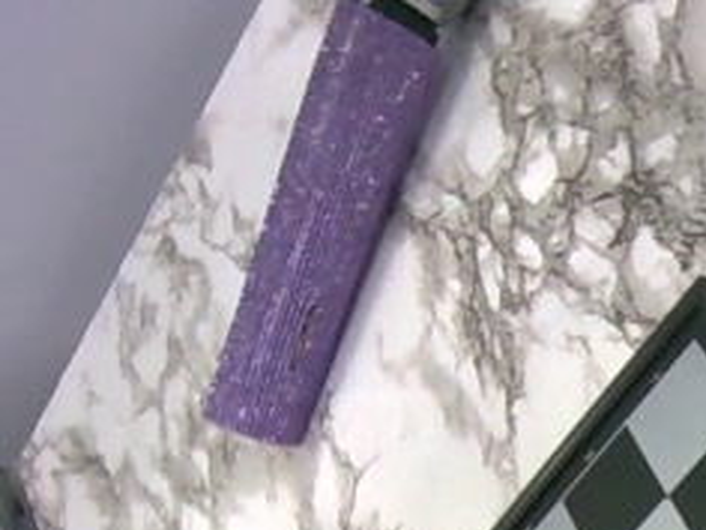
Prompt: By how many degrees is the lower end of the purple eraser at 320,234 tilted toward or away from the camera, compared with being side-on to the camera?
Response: away by 1 degree

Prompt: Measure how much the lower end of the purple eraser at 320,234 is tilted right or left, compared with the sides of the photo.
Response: left by 18 degrees

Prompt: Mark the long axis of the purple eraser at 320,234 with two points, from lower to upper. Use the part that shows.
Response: 252,438 and 391,18

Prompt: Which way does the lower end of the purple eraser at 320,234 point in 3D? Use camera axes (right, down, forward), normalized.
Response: [-0.36, 0.93, 0.03]

